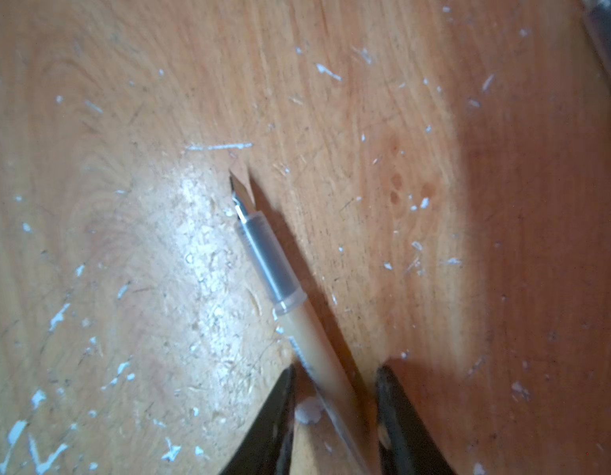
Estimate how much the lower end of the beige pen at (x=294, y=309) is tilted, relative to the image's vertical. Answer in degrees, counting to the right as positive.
27
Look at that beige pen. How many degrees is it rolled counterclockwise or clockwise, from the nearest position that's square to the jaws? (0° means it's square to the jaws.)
CCW by 29 degrees
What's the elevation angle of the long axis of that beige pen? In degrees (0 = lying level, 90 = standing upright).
0 degrees
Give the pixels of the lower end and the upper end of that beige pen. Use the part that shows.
(x=376, y=468) and (x=225, y=176)
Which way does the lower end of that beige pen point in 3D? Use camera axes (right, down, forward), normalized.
x=0.47, y=0.88, z=0.04
